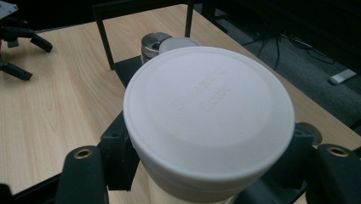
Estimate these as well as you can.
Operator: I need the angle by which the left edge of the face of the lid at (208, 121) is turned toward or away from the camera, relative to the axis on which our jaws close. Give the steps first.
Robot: Normal (right, down, forward): (0.01, -0.59, -0.81)
Line between the fingertips: (1.00, 0.01, 0.01)
Result: 0 deg
